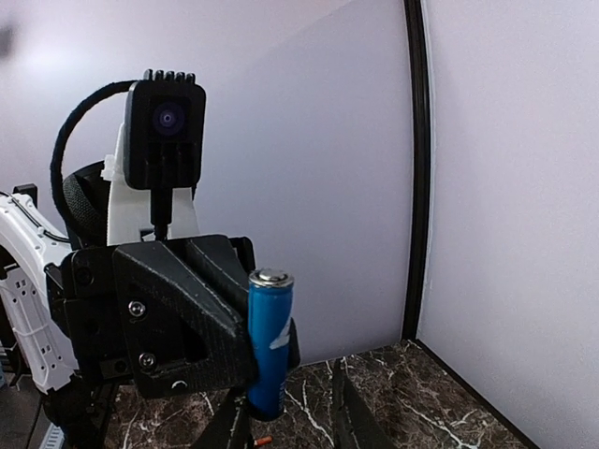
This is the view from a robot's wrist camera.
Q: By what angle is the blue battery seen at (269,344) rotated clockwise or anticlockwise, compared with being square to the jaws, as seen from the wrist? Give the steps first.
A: Ends: upper (271,268); lower (269,420)
Axis, lower to upper (right, down, forward): [0.04, -0.98, -0.22]
Fingers: [-0.02, -0.43, 0.90]
Result: clockwise by 3°
